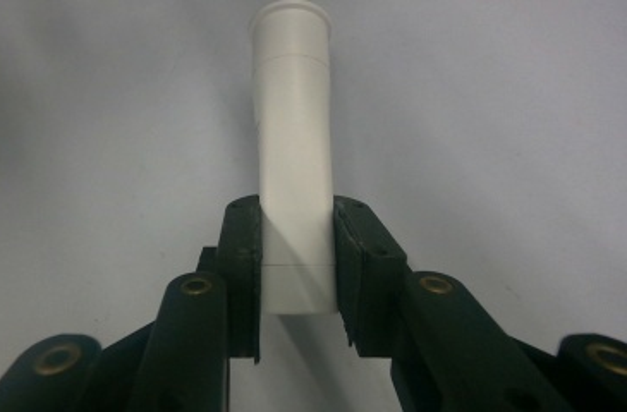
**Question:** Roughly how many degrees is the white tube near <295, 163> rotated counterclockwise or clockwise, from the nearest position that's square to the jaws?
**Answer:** 0 deg.

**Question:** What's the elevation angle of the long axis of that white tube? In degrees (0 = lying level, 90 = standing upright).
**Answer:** 9 deg.

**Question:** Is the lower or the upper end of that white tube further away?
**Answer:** Upper.

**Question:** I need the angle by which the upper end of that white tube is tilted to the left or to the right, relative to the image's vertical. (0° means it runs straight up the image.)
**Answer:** Left by 1 deg.

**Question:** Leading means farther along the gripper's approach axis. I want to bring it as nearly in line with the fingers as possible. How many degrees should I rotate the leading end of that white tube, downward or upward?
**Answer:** Turn it down by 60 deg.

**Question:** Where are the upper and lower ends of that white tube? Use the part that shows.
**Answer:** <292, 0> and <297, 313>

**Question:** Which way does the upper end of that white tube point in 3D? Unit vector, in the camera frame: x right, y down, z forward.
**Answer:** (-0.02, -0.98, 0.20)

